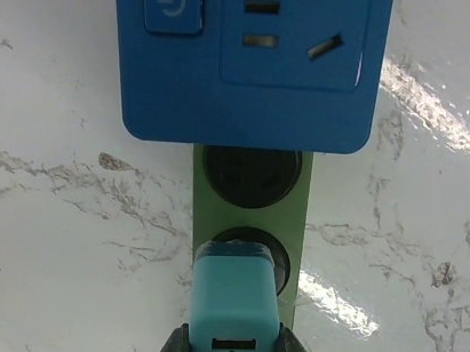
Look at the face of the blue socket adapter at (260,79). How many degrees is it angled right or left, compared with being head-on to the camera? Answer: Left by 1 degree.
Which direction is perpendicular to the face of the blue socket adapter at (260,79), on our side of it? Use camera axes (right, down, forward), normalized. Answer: (-0.08, 0.24, -0.97)
